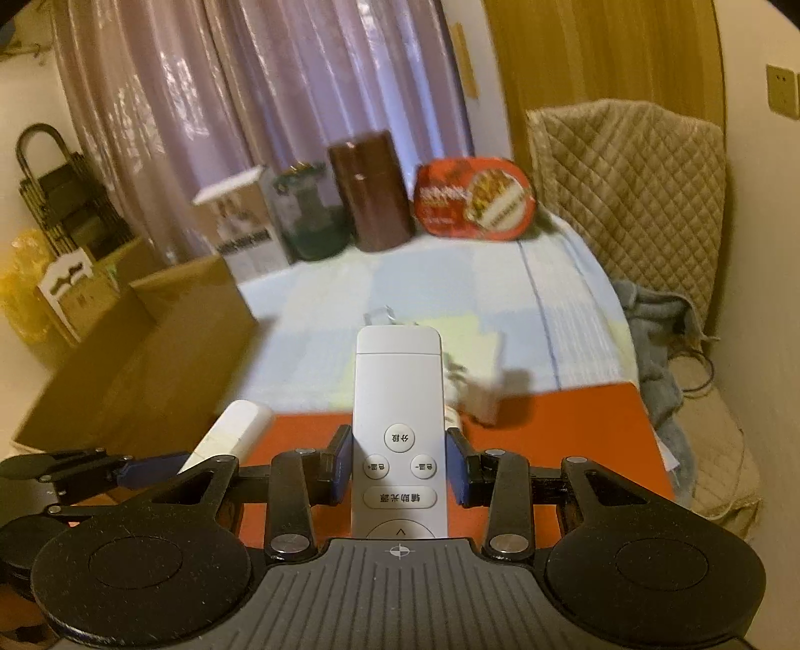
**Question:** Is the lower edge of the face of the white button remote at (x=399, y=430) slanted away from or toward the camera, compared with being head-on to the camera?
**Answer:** toward

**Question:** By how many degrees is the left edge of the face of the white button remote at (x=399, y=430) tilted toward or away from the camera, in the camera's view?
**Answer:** 0 degrees

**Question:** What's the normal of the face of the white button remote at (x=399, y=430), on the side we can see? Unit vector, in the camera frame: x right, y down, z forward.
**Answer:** [0.00, -0.48, -0.88]

